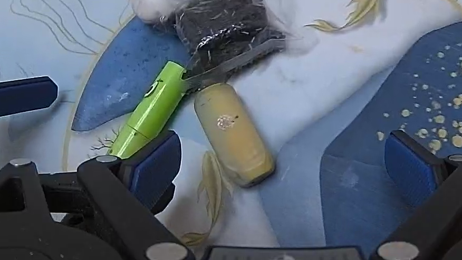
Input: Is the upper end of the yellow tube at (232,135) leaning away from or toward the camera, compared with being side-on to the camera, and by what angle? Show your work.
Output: Ends: upper (209,86); lower (255,183)
Axis, lower to upper (right, down, forward): (-0.40, -0.84, 0.37)
Result: 21 deg away from the camera
